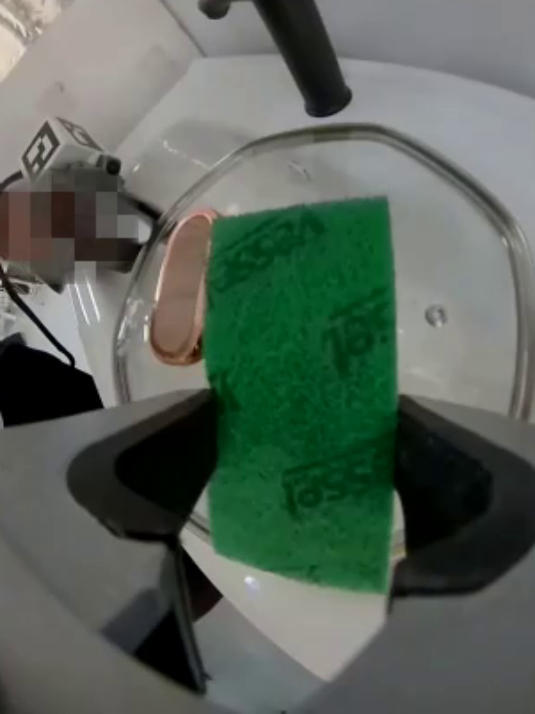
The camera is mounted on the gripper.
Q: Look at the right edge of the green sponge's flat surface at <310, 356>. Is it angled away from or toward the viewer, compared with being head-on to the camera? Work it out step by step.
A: Normal (right, down, forward): x=-0.31, y=0.13, z=-0.94
Result: toward the viewer
